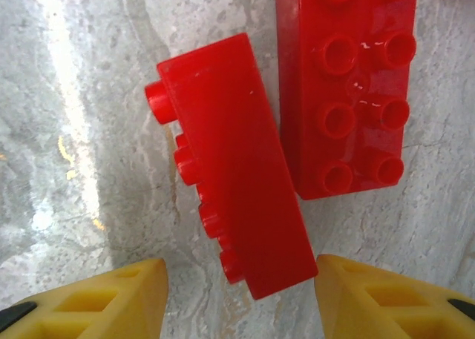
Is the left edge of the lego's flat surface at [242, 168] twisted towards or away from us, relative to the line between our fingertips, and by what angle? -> 7 degrees towards
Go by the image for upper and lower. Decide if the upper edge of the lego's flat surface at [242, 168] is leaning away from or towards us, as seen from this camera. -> towards
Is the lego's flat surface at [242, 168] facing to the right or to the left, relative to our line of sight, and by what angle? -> 9 degrees right
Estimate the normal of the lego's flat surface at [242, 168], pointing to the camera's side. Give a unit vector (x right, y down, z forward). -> [0.13, 0.35, -0.93]
